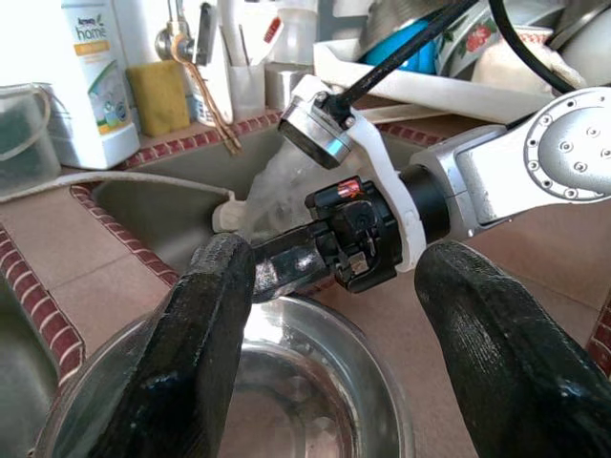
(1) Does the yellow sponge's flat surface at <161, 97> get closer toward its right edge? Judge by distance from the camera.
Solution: No
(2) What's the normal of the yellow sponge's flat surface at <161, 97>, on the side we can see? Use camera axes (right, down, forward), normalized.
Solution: [0.73, 0.30, -0.61]
